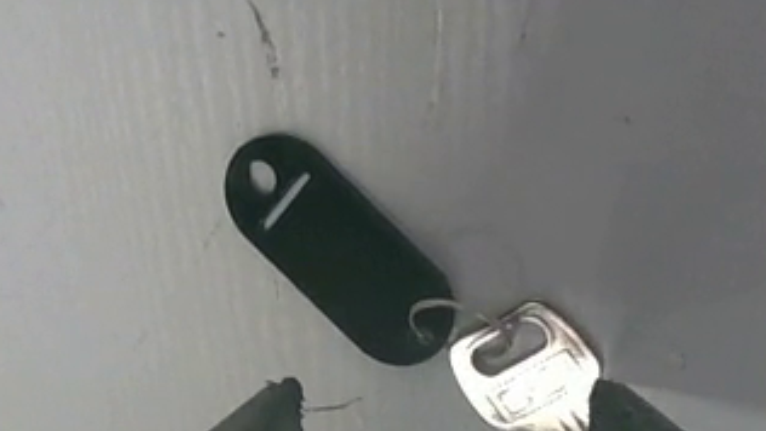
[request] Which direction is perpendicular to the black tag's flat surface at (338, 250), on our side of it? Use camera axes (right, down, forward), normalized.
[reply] x=-0.37, y=0.26, z=-0.89
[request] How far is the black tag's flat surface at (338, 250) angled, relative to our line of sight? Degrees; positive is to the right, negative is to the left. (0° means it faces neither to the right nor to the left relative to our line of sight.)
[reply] -25
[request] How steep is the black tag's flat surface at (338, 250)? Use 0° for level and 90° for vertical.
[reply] 2°.
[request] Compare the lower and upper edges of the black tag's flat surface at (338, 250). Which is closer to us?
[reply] The upper edge.
